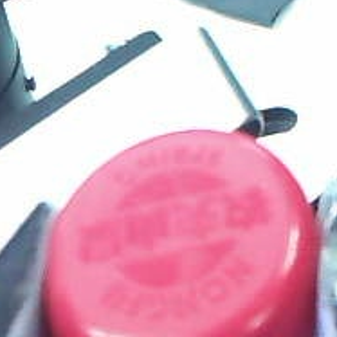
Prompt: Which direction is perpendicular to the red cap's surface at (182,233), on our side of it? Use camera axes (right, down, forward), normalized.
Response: x=-0.08, y=-0.66, z=-0.74

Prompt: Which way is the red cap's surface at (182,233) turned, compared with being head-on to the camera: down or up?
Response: up

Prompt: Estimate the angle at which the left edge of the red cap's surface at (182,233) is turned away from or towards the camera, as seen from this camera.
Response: away from the camera by 5°

